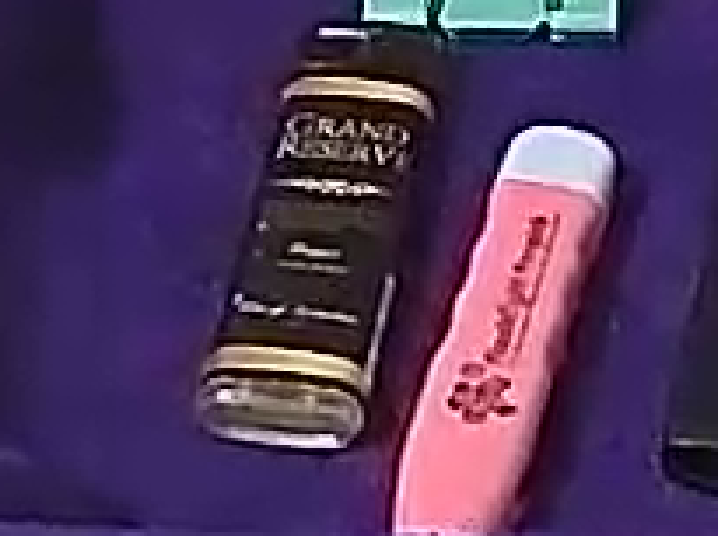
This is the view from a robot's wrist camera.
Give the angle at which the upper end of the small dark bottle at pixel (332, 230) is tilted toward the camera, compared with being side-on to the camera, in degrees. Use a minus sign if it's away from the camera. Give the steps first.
Ends: upper (392, 6); lower (276, 455)
Axis, lower to upper (right, down, forward): x=0.17, y=-0.71, z=0.68
Result: -44
